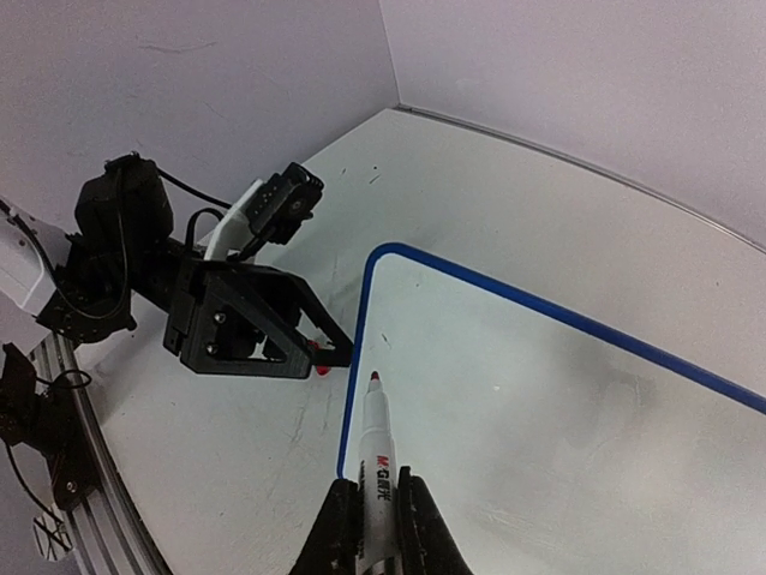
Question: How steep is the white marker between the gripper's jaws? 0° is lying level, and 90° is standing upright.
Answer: 28°.

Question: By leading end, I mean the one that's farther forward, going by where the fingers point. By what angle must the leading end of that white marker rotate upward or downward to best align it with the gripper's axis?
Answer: Turn it upward by 6°.

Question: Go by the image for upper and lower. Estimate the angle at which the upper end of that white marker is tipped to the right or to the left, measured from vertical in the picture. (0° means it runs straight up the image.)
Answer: To the left by 2°.

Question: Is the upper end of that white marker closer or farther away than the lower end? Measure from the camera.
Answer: Farther away.

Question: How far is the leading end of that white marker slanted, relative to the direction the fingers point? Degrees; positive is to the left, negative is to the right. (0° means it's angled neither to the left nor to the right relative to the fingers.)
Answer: 1

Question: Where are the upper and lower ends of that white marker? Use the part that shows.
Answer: [373, 372] and [381, 574]

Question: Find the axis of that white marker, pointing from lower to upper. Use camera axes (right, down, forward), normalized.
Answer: [-0.04, -0.35, 0.94]

